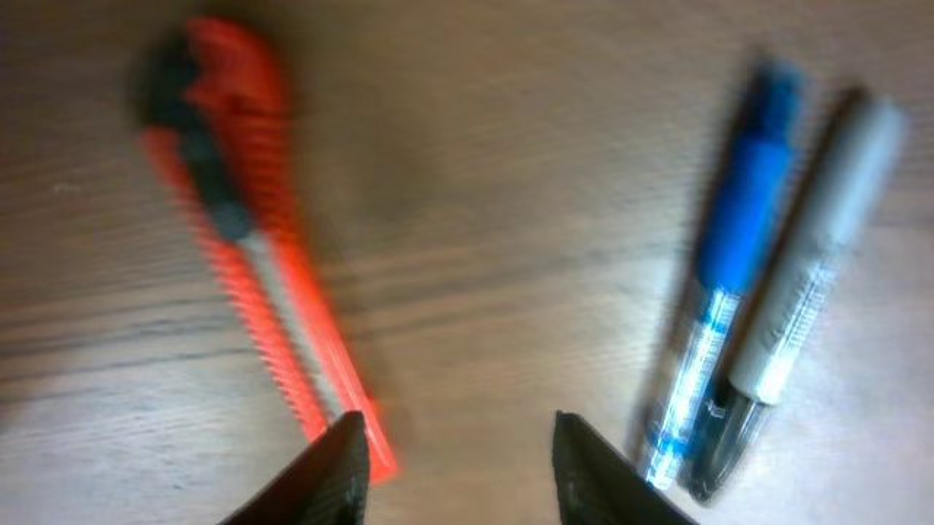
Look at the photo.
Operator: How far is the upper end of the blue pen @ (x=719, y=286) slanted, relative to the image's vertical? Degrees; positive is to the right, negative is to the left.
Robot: 19
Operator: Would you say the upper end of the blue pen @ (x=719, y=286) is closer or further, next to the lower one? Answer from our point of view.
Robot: Closer
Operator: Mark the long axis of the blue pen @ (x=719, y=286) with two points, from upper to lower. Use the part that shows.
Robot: (x=792, y=68) and (x=650, y=485)
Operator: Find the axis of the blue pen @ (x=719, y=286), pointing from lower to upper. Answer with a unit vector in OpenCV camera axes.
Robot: x=0.05, y=-0.89, z=-0.46
